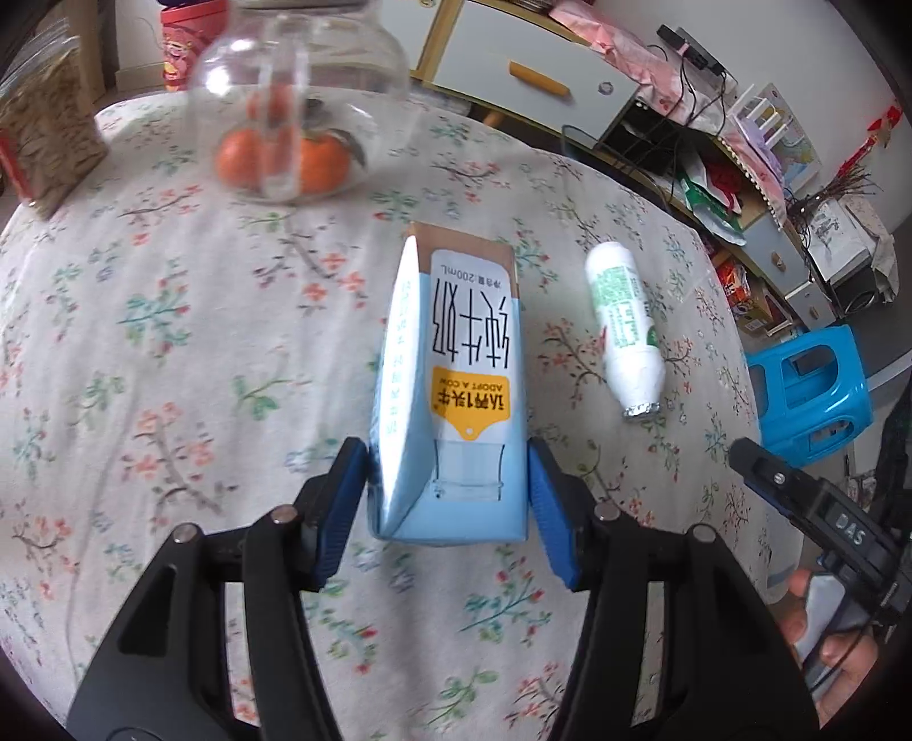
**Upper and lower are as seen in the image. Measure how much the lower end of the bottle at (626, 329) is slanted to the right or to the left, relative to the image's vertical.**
12 degrees right

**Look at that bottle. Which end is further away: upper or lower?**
Upper

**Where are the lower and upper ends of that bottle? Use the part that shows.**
(640, 416) and (603, 242)

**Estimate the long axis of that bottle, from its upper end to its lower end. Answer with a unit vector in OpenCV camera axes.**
[0.01, 0.95, -0.32]

